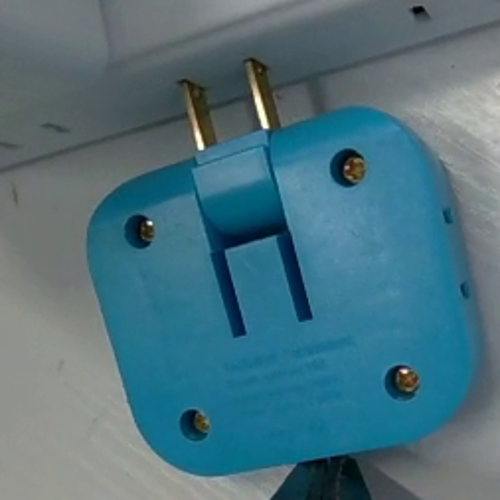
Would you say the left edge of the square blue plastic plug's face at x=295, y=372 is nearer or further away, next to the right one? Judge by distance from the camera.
Further away.
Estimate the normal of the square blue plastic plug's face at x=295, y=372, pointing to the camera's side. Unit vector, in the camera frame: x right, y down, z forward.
[-0.40, 0.06, -0.91]
